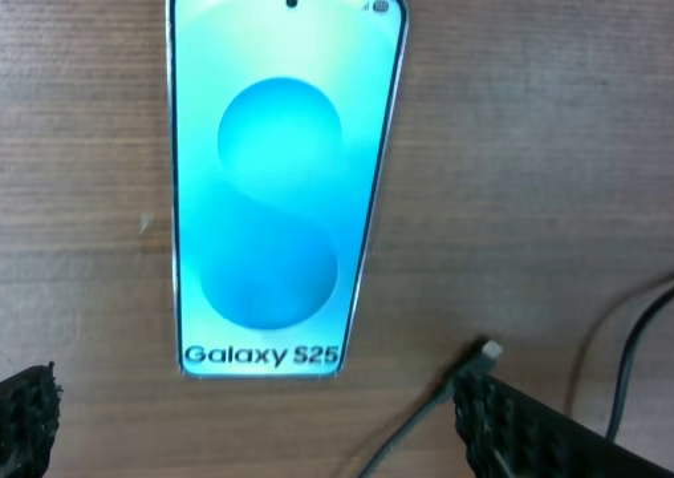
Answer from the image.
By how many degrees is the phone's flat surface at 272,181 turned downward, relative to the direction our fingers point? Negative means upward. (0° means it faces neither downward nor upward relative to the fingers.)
1
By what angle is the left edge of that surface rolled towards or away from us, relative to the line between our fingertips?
Towards by 6 degrees.
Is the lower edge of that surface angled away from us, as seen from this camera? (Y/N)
Y
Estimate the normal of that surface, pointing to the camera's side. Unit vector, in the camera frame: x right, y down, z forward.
(0.24, 0.45, -0.86)
